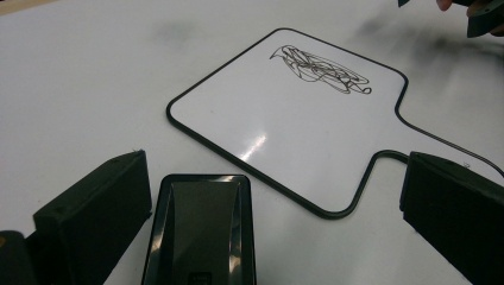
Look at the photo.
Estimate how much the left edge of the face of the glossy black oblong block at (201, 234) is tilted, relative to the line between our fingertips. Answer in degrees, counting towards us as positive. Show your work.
Normal (right, down, forward): (0.06, -0.64, -0.77)
Line between the fingertips: (1.00, 0.00, 0.00)
Result: 3
